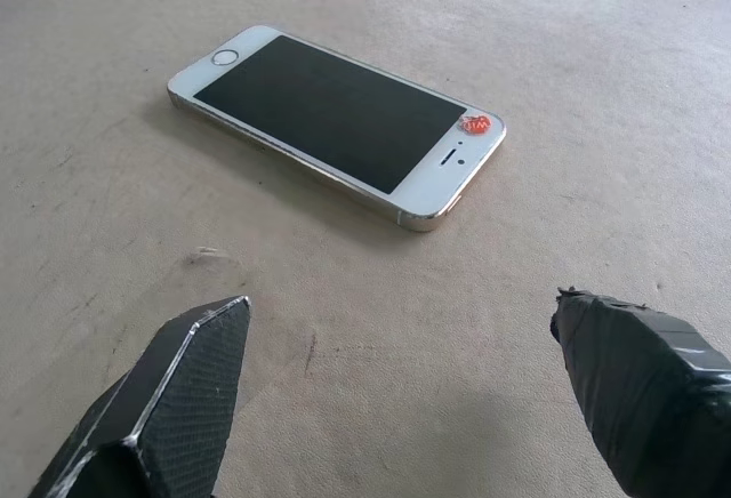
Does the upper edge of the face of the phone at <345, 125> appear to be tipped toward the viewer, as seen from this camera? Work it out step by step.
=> Normal (right, down, forward): [0.00, -0.58, -0.82]
Result: nope
